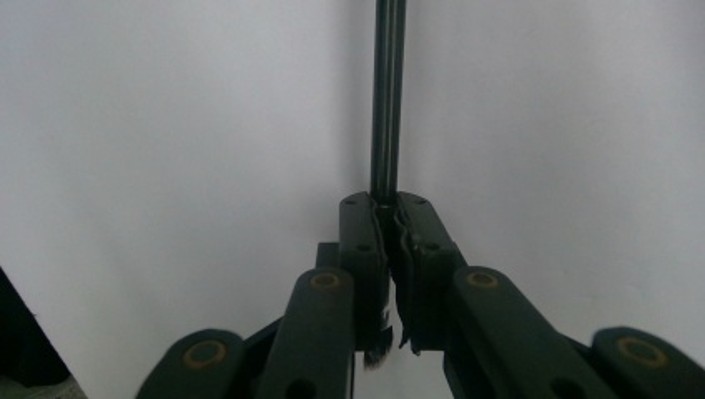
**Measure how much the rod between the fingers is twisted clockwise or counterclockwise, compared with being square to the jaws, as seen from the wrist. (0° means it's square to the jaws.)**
clockwise by 1°

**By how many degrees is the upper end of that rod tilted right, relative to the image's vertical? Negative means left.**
2

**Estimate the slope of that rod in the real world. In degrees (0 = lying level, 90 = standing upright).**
4°

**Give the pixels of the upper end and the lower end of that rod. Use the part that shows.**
(391, 0) and (383, 205)

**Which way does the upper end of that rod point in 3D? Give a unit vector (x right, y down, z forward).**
(0.02, -0.96, -0.27)

